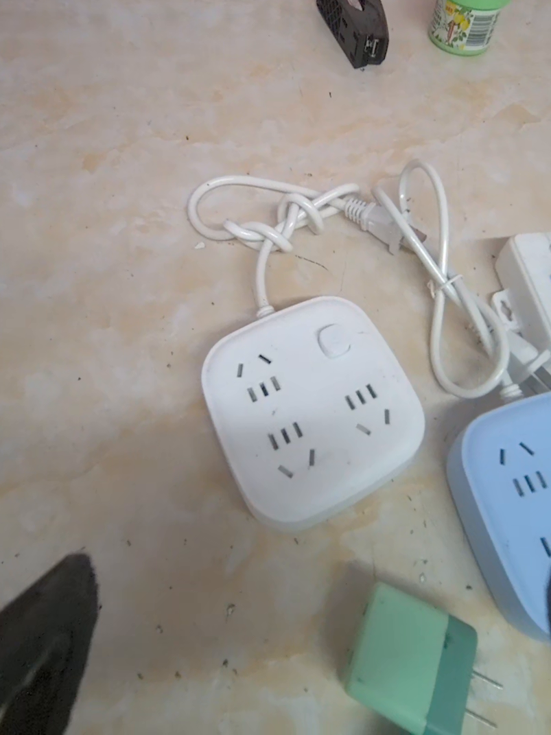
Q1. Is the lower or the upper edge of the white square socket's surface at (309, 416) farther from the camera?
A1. Upper.

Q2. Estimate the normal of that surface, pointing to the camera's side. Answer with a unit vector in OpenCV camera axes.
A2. x=-0.02, y=-0.43, z=-0.90

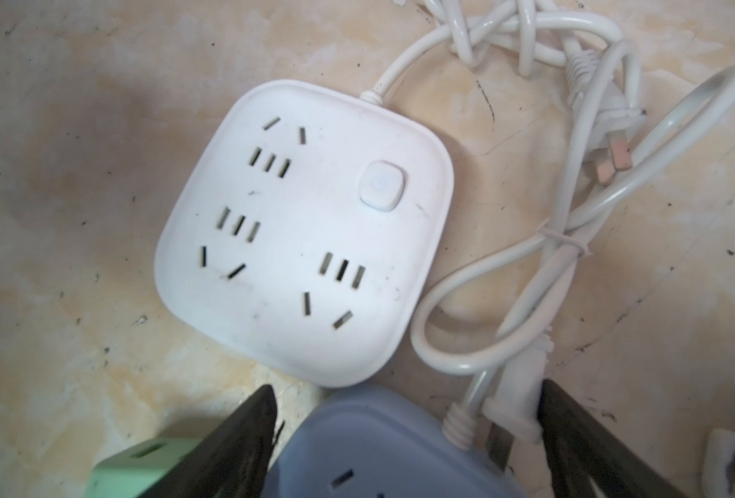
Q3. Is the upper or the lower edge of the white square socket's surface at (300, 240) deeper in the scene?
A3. Upper.

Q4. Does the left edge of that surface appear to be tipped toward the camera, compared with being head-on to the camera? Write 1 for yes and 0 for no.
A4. 0

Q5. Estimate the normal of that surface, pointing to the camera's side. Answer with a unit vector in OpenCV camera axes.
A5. x=-0.16, y=-0.19, z=-0.97

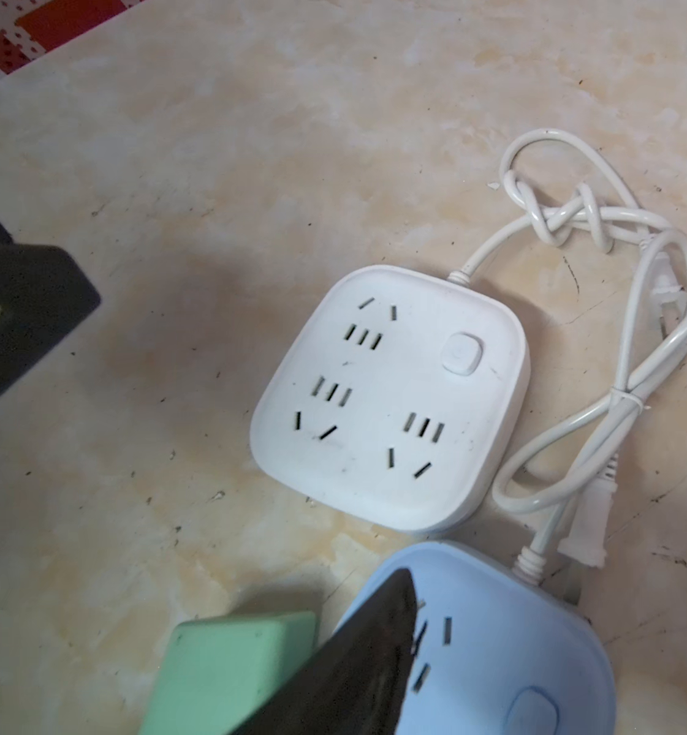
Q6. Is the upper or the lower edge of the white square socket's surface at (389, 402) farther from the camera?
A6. Upper.

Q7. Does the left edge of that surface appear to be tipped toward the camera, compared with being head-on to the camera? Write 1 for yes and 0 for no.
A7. 0

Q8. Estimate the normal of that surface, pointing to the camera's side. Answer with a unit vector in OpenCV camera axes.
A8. x=-0.45, y=-0.37, z=-0.81

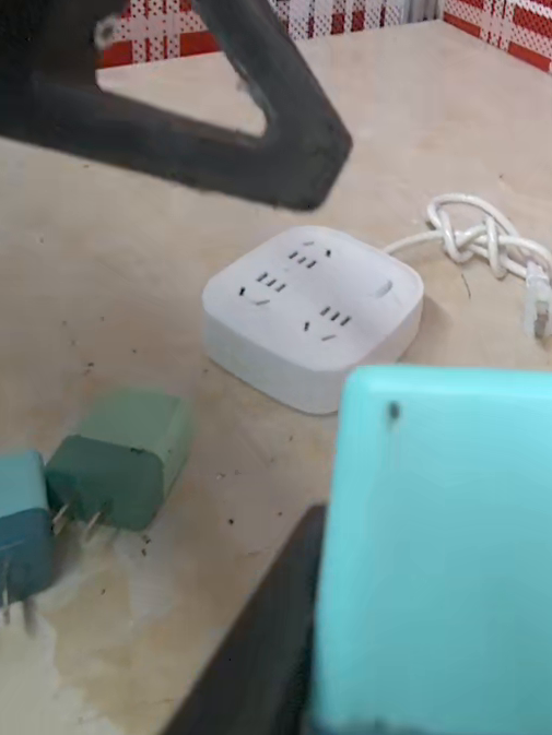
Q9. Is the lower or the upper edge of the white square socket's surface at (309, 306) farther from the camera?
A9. Upper.

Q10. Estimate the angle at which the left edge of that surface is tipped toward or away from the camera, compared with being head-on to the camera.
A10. Toward by 4°.

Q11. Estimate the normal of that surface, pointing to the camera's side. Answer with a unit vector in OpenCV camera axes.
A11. x=0.01, y=-0.74, z=-0.67

